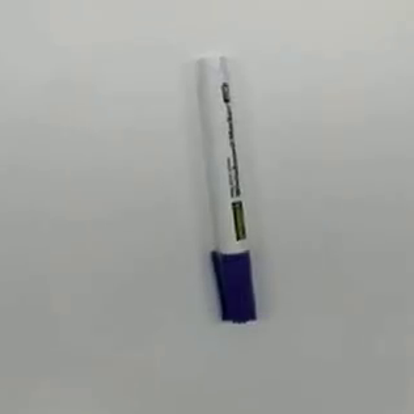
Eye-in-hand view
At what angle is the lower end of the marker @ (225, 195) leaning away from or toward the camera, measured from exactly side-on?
0°.
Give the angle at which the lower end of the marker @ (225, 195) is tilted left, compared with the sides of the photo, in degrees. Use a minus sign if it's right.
-6
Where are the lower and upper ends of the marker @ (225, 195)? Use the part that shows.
(238, 323) and (211, 56)
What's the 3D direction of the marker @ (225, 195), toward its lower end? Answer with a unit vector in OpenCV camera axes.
x=0.09, y=1.00, z=0.01
